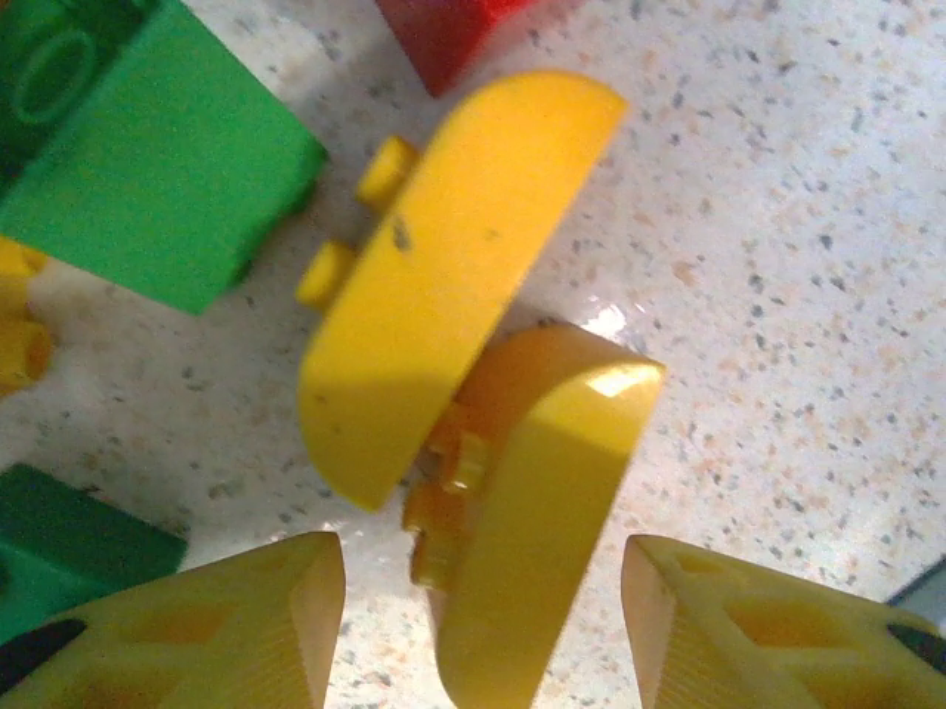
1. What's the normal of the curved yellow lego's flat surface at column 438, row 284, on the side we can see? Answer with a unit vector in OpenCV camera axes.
(0.25, 0.23, -0.94)
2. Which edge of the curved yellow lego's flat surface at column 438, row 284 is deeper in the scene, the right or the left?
The right edge.
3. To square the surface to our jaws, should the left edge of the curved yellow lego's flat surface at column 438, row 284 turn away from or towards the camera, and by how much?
Turn it 16° away from the camera.
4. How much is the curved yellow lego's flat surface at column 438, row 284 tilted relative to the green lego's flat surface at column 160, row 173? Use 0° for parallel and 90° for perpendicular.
39°.
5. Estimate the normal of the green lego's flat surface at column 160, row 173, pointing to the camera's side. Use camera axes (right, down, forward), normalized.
(0.67, 0.54, -0.52)
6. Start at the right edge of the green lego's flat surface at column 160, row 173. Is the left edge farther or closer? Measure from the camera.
Closer.
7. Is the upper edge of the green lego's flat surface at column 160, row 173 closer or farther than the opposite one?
Closer.
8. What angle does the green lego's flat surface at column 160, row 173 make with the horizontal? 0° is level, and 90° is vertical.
41°.
